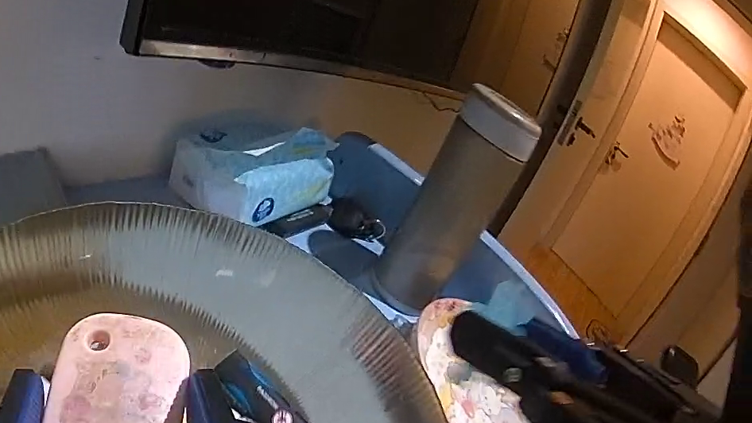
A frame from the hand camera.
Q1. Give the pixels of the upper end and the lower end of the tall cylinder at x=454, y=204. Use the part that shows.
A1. x=509, y=100 and x=389, y=303

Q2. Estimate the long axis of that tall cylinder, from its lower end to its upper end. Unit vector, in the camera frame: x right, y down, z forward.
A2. [0.47, -0.79, -0.40]

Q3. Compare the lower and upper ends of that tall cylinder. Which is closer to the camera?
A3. the upper end

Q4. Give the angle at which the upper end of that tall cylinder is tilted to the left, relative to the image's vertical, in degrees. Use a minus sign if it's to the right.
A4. -31

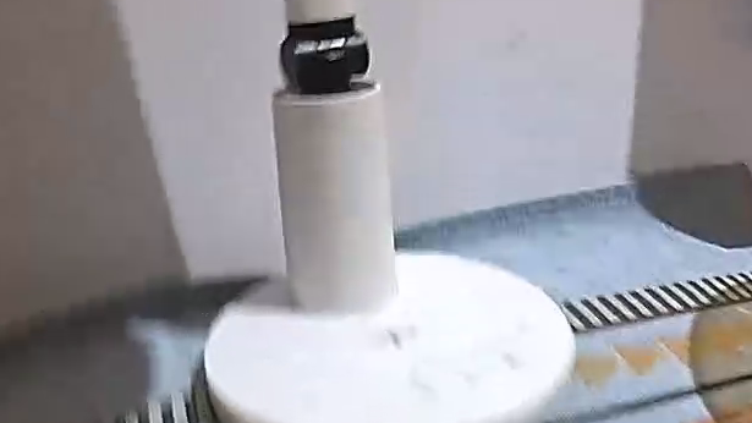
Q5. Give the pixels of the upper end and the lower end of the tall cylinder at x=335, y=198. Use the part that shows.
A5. x=325, y=86 and x=346, y=312

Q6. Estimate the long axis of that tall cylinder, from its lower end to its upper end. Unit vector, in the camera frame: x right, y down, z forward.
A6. [-0.06, -0.93, -0.35]

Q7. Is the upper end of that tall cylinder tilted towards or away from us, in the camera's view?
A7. towards us

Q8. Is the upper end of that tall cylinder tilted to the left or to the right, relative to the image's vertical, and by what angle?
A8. to the left by 5°

